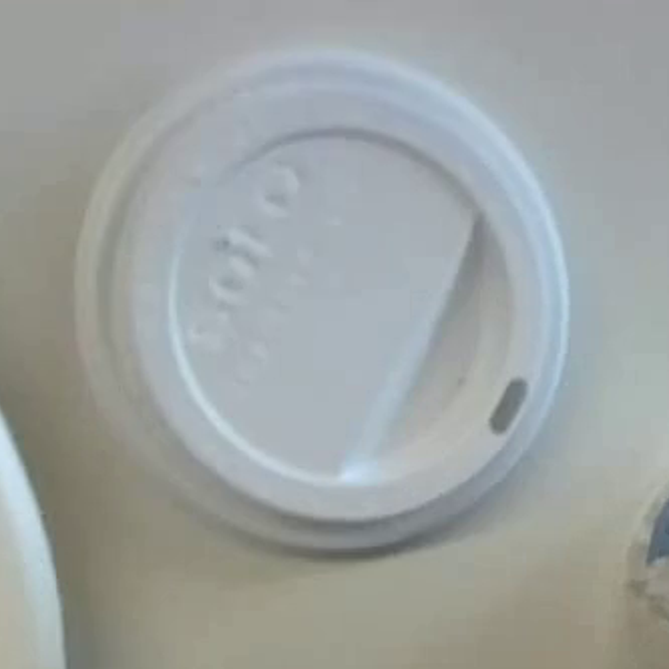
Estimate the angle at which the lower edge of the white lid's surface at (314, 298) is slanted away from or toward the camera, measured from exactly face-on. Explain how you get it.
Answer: Normal (right, down, forward): (0.18, 0.03, -0.98)
Result: Away by 1°
